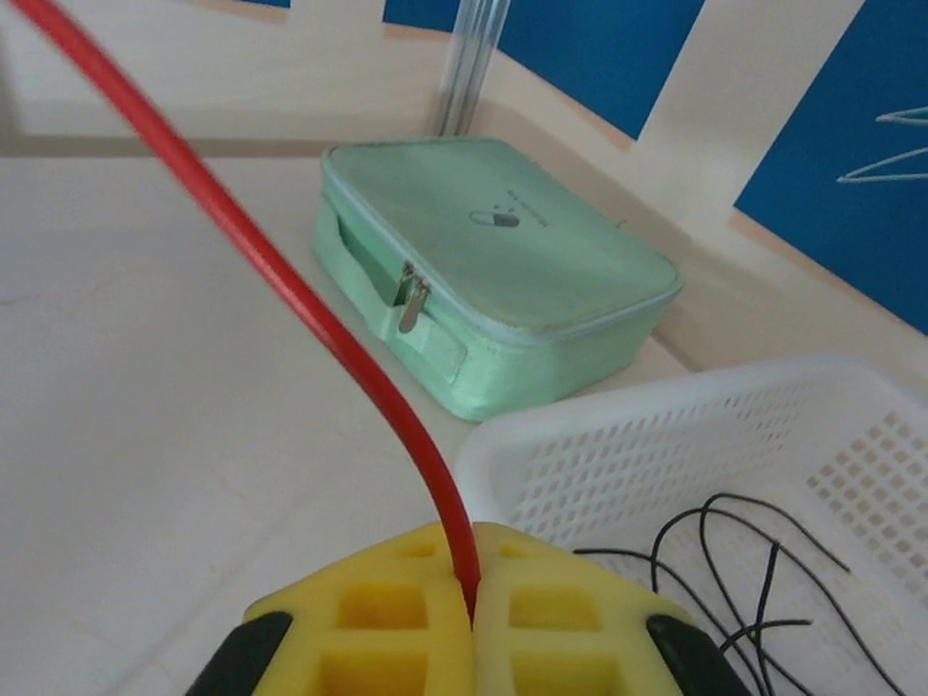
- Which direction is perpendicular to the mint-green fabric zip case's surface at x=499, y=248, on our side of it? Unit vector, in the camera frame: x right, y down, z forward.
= x=0.27, y=-0.72, z=-0.64
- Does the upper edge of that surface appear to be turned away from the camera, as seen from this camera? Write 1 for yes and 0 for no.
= 1
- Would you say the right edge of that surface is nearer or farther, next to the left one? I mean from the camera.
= farther
